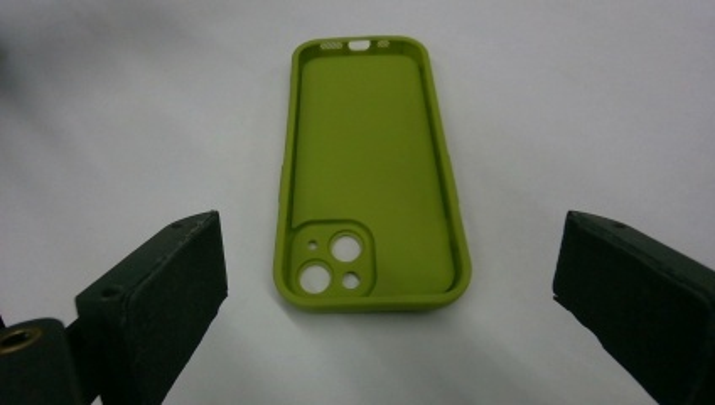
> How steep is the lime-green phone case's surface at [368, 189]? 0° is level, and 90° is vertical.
0°.
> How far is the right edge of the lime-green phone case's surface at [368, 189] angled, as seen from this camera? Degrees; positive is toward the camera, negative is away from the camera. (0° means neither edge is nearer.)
-1
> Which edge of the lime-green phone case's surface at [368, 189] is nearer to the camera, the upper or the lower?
Lower.
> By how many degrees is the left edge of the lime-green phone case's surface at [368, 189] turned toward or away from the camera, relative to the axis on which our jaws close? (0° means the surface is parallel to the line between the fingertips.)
1° away.
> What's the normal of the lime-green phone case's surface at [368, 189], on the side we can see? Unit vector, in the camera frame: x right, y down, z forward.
x=-0.01, y=-0.51, z=-0.86
